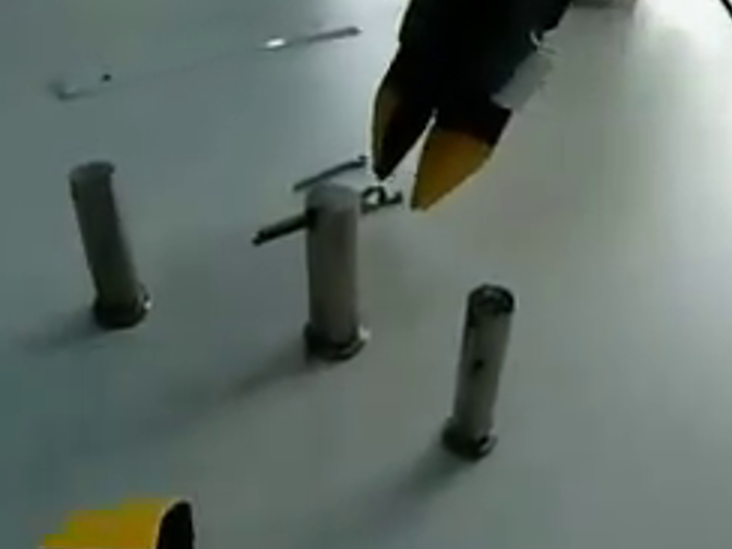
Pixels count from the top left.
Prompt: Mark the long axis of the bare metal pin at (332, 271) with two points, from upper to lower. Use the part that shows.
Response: (331, 184) and (335, 358)

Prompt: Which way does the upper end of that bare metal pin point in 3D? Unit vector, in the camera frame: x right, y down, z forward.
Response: [0.02, -0.79, -0.61]

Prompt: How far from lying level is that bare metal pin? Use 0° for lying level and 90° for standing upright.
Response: 90 degrees

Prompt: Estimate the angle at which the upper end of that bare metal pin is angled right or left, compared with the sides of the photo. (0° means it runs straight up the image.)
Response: left by 1 degree

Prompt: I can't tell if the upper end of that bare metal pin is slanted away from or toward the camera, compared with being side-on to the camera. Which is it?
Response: toward the camera

